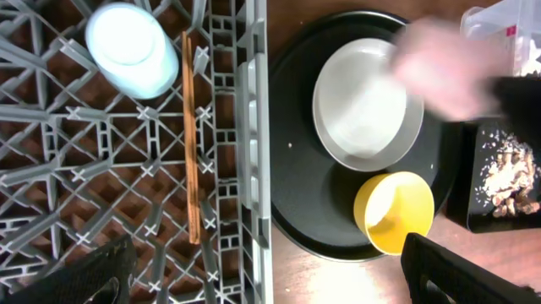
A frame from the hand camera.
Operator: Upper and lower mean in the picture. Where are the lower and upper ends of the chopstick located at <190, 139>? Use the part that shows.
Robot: <194, 244> and <186, 31>
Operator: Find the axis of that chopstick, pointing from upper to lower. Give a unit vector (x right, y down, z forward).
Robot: (0.02, 1.00, 0.07)
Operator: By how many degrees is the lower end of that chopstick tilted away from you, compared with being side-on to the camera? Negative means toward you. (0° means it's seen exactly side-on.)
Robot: 1
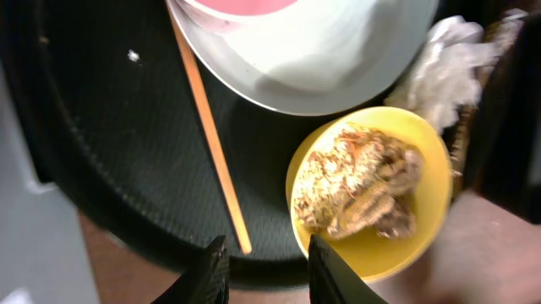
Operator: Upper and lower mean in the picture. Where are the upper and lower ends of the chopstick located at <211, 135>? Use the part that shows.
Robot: <171, 4> and <248, 254>
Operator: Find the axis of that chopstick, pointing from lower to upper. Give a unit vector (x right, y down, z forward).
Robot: (-0.24, -0.94, -0.24)
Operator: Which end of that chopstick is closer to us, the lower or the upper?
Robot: the upper end
